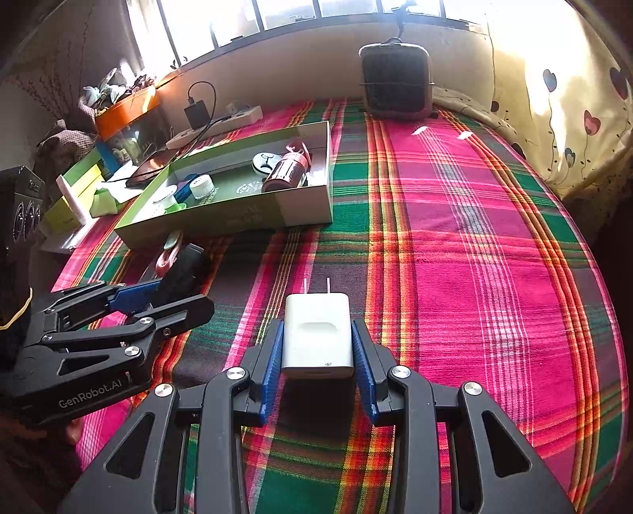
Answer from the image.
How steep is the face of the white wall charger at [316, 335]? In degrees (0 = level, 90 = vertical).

7 degrees

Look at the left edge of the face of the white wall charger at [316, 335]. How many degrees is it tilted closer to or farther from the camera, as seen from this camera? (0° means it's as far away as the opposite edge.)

3 degrees farther

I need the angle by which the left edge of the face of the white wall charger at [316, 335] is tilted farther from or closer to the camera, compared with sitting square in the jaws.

3 degrees farther

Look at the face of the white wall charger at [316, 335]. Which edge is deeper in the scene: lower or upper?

upper

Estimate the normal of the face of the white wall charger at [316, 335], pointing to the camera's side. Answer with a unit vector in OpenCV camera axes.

(-0.05, -0.65, -0.76)

